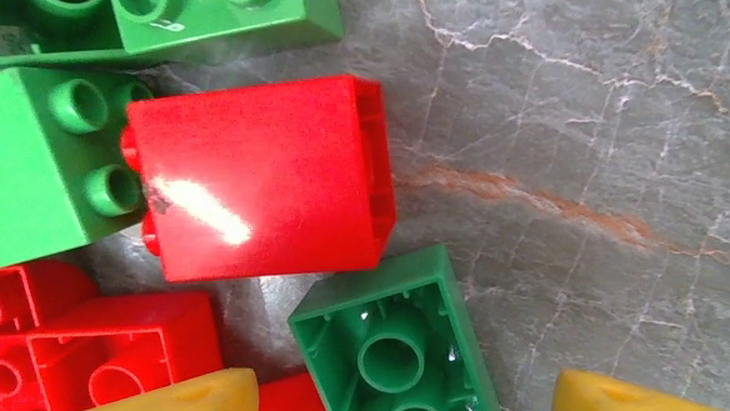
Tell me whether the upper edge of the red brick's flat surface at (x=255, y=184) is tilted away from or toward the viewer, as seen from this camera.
toward

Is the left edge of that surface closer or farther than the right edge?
farther

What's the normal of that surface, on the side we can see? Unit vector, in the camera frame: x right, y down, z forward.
[-0.16, 0.21, -0.97]

